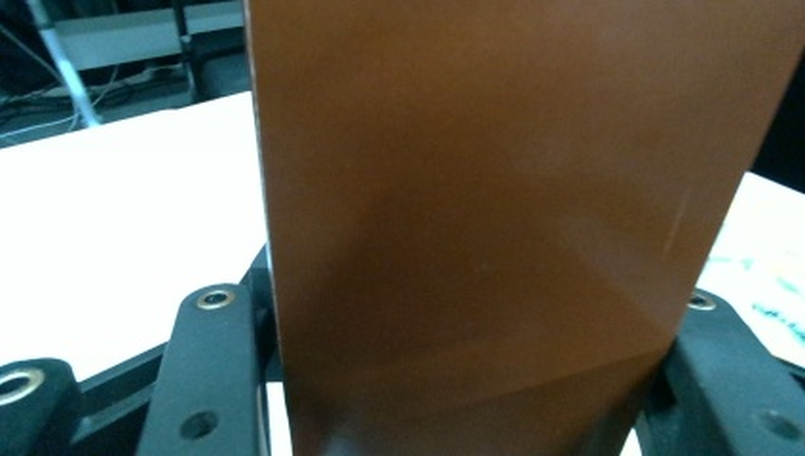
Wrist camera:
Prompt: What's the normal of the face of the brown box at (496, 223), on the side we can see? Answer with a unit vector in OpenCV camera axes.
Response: [0.04, 0.43, -0.90]

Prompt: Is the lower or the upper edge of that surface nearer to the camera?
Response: the upper edge

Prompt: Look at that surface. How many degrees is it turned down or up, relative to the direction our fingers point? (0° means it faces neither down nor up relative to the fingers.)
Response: 8 deg down

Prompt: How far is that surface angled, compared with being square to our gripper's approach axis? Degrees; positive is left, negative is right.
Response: -2

